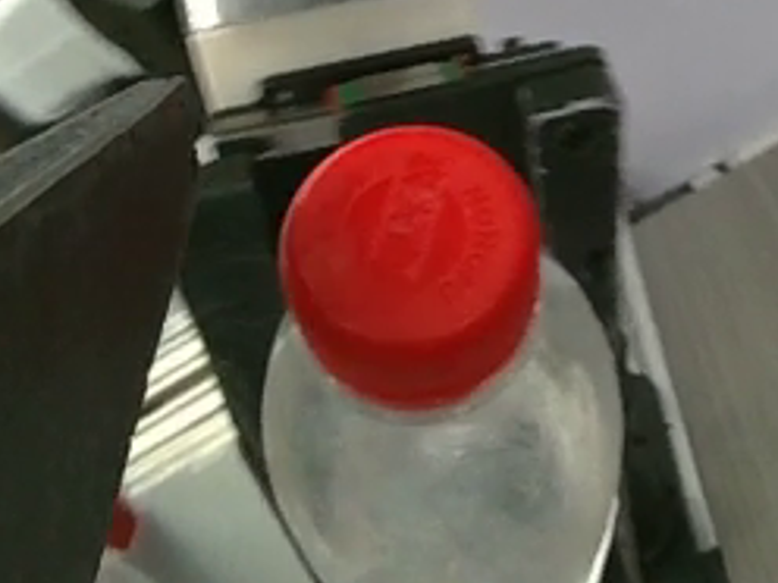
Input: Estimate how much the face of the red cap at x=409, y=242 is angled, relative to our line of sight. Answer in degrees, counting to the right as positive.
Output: -7
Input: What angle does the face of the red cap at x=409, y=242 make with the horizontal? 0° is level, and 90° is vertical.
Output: 39°
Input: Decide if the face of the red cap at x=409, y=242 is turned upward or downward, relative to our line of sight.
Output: upward
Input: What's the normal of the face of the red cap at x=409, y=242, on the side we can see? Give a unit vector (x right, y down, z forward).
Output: (-0.13, -0.34, -0.93)
